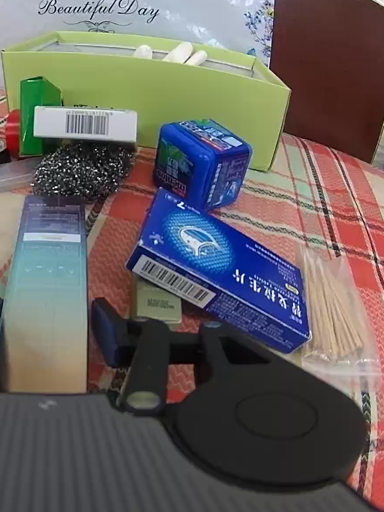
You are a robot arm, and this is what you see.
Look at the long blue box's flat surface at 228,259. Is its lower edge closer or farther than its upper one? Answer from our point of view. Closer
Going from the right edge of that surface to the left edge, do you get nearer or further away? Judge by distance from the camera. Nearer
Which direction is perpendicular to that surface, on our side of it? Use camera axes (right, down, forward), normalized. (0.50, -0.64, -0.58)
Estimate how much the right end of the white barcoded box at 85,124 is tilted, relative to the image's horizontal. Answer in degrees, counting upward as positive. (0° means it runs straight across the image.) -3
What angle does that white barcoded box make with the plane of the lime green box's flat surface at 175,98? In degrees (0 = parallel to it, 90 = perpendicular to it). 6 degrees
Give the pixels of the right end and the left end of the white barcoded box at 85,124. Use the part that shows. 137,127 and 33,122
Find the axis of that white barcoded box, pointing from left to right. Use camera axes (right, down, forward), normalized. (0.98, 0.11, 0.18)
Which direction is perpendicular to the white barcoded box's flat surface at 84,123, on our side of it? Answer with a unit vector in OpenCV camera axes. (0.14, 0.26, -0.96)
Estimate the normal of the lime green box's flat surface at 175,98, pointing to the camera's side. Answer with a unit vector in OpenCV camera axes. (-0.05, 0.71, -0.70)
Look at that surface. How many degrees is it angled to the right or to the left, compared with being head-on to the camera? To the left by 2 degrees
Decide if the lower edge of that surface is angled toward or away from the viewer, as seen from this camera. Away from the viewer
